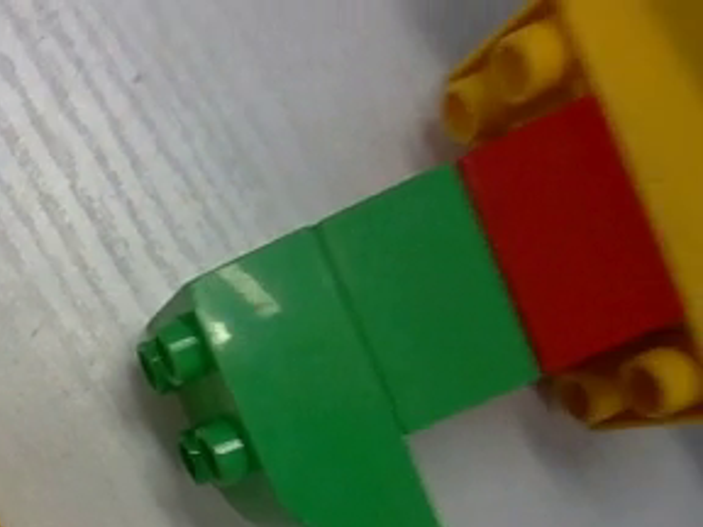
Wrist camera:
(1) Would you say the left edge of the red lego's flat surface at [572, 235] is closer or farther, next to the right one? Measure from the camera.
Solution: Closer
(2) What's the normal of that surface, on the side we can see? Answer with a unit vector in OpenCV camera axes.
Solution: x=0.31, y=-0.21, z=-0.93
